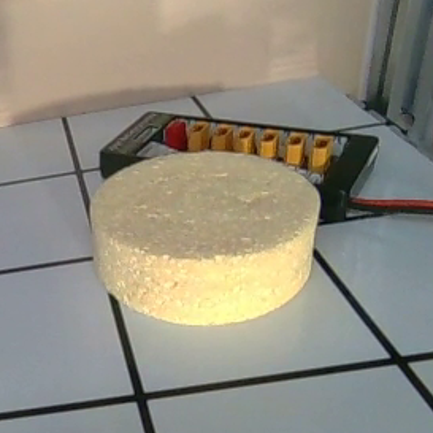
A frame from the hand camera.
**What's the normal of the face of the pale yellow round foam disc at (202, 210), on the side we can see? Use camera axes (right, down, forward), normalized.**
[0.01, -0.84, -0.54]

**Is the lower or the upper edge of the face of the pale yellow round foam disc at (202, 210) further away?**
Upper.

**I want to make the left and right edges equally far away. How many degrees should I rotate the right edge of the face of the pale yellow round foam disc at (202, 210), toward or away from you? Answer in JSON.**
{"turn": "none", "degrees": 0}

